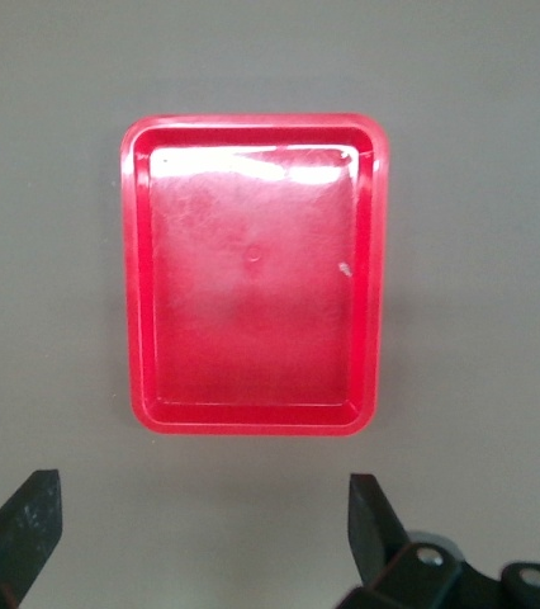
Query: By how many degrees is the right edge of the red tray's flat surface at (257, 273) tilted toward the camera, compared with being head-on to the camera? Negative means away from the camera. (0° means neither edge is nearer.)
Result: 1
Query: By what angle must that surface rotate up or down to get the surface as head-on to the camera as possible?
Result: turn it up by 6°
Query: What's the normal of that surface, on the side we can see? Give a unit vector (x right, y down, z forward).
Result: (0.01, 0.17, -0.99)
